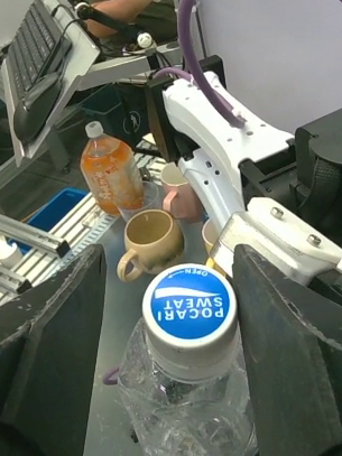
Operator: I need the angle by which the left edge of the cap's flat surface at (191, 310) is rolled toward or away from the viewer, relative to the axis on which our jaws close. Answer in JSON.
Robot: {"direction": "away", "degrees": 2}
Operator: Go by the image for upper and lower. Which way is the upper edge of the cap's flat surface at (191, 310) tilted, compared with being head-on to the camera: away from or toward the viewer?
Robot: away
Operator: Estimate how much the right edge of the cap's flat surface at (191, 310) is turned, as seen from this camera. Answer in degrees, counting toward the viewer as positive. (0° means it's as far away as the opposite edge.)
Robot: 0
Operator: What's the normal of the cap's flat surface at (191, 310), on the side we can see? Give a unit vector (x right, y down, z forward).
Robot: x=-0.04, y=-0.58, z=-0.81
